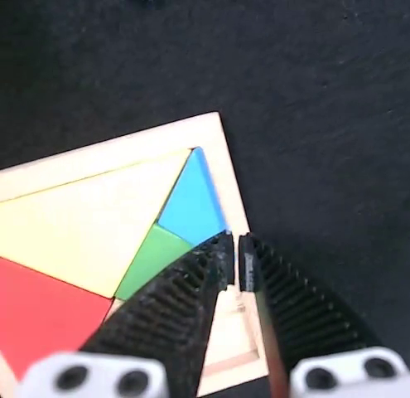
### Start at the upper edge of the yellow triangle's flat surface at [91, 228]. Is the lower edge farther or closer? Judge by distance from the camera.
farther

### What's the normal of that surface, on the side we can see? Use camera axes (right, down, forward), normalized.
(0.05, 0.26, -0.96)

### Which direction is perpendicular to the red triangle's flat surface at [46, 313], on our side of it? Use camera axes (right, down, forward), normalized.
(0.03, 0.29, -0.96)

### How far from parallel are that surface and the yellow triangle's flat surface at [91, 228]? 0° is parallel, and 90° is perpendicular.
2 deg

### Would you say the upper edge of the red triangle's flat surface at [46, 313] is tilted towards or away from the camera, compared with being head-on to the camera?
towards the camera

